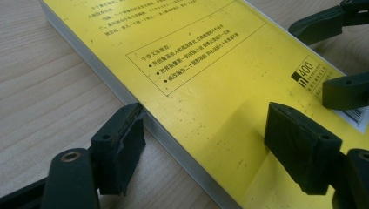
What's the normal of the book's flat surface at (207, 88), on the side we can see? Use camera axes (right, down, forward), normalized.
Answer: [0.24, -0.48, -0.85]
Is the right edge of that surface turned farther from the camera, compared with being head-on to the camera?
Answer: yes
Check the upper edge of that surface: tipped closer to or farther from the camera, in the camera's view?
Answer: farther
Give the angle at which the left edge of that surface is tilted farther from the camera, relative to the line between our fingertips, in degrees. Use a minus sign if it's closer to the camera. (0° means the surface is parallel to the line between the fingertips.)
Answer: -14
